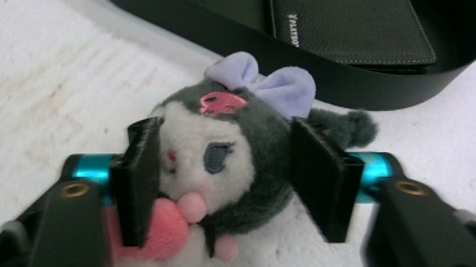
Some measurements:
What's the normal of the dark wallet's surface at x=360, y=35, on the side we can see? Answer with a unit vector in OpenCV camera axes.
[0.06, -0.54, -0.84]
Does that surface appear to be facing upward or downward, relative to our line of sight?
upward
